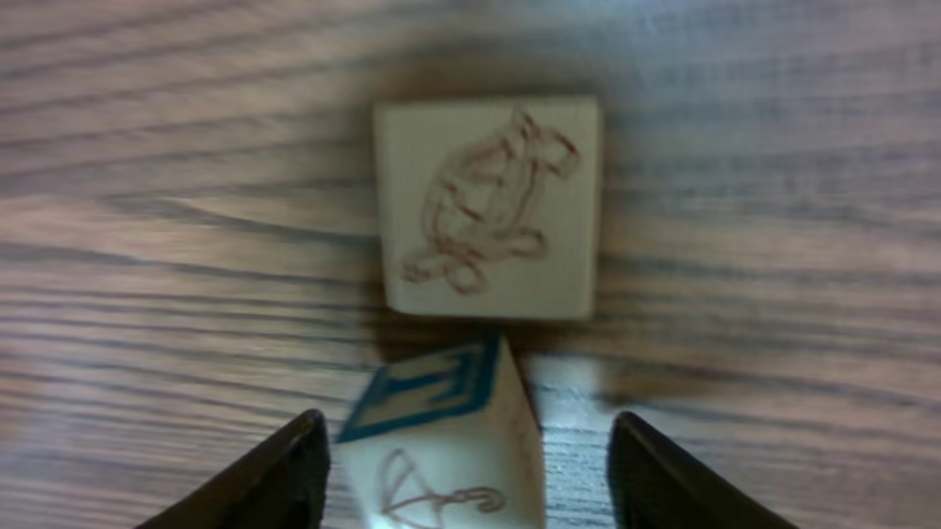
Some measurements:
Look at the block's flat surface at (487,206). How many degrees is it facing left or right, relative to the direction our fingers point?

7 deg left.

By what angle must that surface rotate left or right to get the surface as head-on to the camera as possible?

Turn it 5 deg right.

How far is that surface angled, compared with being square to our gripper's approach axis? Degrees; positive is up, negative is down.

7

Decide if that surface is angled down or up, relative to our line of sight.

Down.

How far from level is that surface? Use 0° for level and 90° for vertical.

1 deg.

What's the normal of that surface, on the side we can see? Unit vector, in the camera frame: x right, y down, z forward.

x=-0.12, y=0.29, z=-0.95

